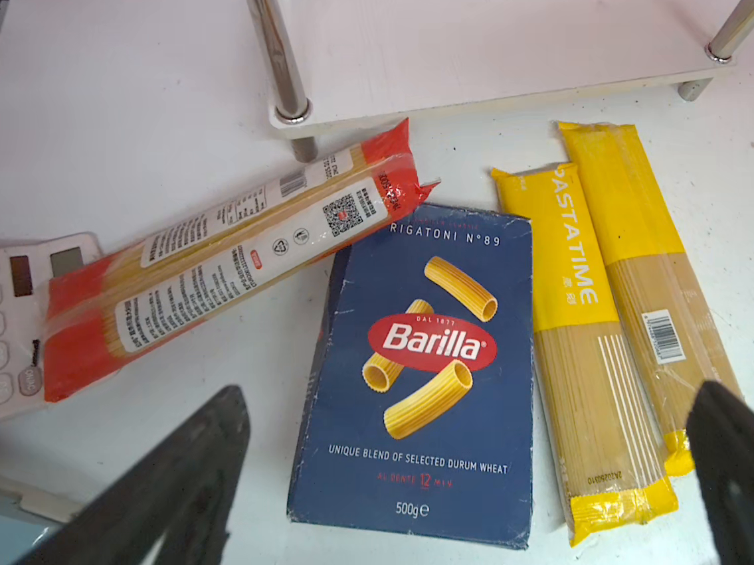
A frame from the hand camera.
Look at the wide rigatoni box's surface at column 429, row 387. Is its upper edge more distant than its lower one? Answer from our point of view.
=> yes
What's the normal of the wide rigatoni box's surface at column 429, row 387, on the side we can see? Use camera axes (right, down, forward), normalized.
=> x=-0.01, y=-0.35, z=-0.94
